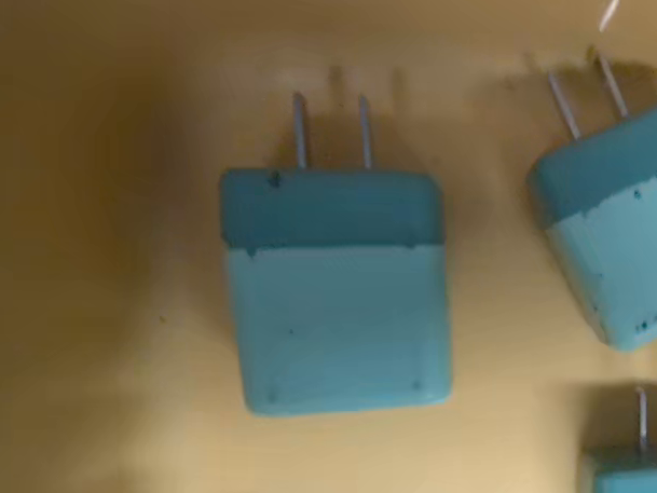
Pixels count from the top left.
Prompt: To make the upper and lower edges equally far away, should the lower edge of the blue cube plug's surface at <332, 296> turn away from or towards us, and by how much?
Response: turn it away from us by 2 degrees

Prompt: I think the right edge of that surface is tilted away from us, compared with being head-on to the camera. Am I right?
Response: no

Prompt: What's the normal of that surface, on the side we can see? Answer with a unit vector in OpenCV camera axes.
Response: [-0.18, -0.08, -0.98]

